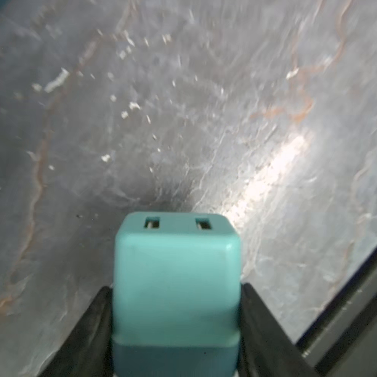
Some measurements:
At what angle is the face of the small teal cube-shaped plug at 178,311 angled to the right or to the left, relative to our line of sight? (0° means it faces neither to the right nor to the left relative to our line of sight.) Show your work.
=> Normal (right, down, forward): [0.10, 0.14, -0.99]
Result: 4° right
